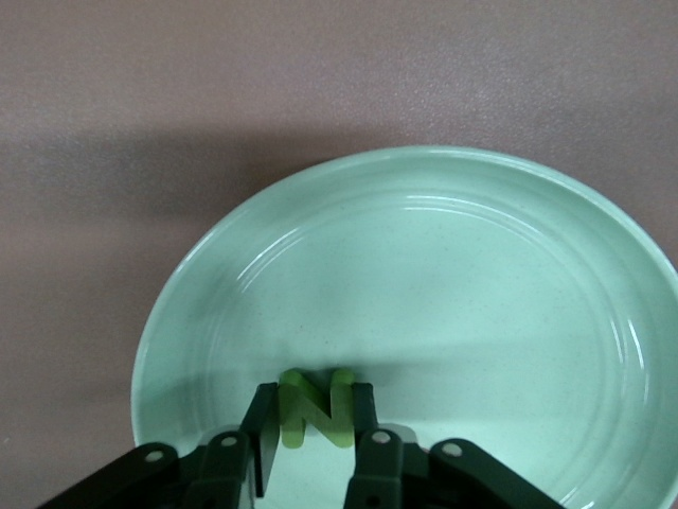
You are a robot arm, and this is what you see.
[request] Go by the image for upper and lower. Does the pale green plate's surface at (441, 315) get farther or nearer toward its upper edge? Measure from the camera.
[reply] nearer
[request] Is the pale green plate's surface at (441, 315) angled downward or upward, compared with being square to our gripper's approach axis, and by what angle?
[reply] 10 deg down
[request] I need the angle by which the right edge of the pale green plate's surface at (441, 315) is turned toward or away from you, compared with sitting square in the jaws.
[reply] 2 deg toward
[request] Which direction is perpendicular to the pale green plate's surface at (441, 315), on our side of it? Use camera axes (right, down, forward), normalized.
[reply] [-0.04, 0.27, -0.96]
